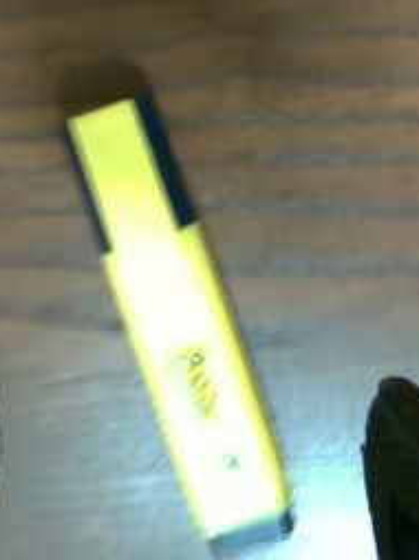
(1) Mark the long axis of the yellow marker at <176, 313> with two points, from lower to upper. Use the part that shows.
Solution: <254, 546> and <107, 105>
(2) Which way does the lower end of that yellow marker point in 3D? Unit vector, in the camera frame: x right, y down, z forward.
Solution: x=0.30, y=0.92, z=0.26
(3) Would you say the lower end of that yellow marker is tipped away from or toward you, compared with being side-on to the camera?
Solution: Away from me.
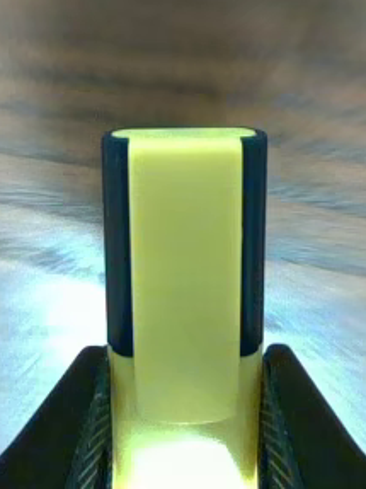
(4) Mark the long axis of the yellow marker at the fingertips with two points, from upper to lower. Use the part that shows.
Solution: <183, 129> and <182, 488>
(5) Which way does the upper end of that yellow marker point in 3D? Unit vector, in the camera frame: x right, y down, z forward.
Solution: x=0.00, y=-0.97, z=-0.26
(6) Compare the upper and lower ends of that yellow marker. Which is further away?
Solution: The lower end.
